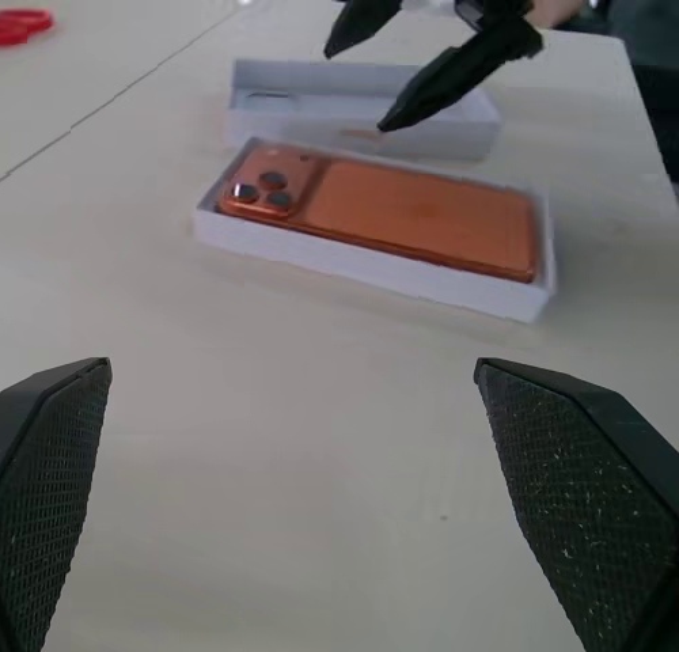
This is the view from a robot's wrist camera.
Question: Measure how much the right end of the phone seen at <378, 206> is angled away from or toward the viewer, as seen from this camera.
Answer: Toward the viewer by 5 degrees.

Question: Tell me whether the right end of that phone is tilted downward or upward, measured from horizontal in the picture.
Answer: Downward.

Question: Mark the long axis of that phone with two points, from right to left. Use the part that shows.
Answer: <545, 248> and <225, 168>

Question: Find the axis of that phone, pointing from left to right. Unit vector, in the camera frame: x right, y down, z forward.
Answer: x=0.95, y=0.30, z=-0.08

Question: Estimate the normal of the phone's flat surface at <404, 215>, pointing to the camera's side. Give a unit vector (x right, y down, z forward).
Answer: x=0.15, y=-0.70, z=-0.70

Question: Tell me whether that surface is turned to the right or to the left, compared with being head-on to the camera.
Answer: To the right.

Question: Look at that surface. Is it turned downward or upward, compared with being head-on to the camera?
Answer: Upward.

